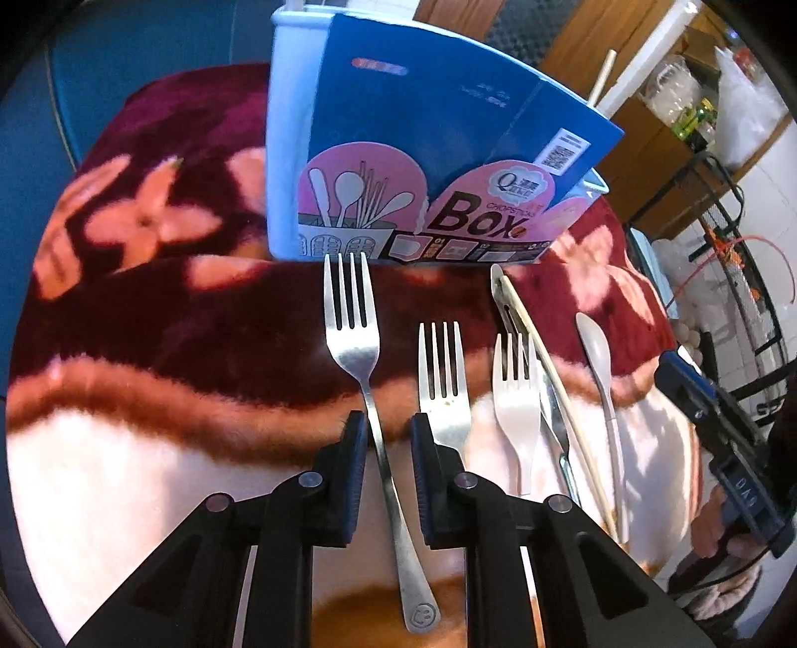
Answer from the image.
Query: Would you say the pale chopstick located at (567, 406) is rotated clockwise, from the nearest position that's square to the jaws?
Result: no
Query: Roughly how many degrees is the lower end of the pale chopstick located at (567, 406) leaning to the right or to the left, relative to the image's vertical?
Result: 23° to the right
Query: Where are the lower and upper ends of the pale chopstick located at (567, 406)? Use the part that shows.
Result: (613, 543) and (500, 275)
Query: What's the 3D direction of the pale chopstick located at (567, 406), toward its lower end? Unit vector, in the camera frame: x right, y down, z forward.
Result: [0.46, 0.87, -0.17]
